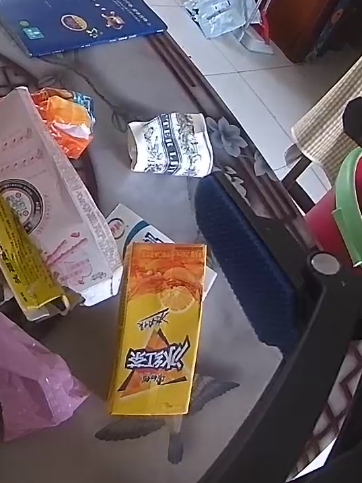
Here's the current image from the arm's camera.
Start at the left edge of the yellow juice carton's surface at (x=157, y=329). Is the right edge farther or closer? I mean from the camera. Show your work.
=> Normal (right, down, forward): (0.26, -0.13, -0.96)
Result: Farther
